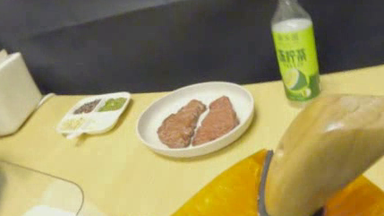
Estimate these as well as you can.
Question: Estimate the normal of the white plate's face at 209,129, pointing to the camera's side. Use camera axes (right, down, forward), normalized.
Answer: [-0.32, -0.81, -0.49]

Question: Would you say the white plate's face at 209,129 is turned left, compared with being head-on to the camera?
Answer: Yes.

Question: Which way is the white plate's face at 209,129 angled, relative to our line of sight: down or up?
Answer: Up.

